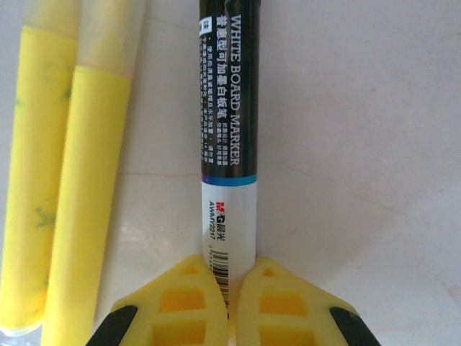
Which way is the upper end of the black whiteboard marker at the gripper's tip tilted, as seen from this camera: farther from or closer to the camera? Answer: Closer.
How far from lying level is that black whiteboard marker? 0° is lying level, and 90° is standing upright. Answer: 0 degrees.
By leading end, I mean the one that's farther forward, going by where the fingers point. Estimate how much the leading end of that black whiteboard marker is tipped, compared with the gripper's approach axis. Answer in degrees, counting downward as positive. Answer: -75
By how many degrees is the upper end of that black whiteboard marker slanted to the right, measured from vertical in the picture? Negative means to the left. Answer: 0
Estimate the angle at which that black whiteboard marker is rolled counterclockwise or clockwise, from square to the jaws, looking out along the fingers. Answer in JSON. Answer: {"direction": "CCW", "degrees": 1}
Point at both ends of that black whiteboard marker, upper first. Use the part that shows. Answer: (x=227, y=0) and (x=229, y=311)
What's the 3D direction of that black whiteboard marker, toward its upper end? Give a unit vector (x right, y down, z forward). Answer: [-0.01, -0.98, -0.21]
